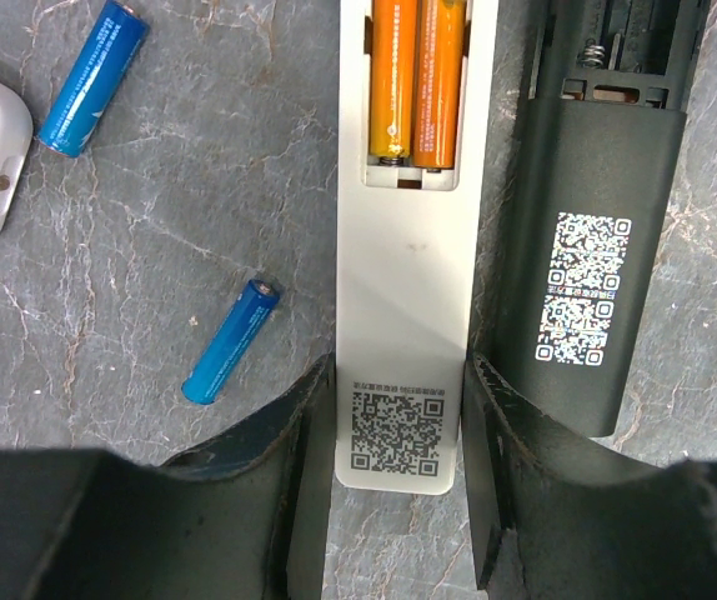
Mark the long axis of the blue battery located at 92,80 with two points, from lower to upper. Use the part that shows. 56,150 and 130,9
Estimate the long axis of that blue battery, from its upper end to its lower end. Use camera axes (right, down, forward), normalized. x=-0.59, y=0.75, z=0.30
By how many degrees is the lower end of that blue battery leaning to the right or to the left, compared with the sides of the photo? left by 28 deg
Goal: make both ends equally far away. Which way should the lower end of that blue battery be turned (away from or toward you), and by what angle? turn it toward me by 14 deg
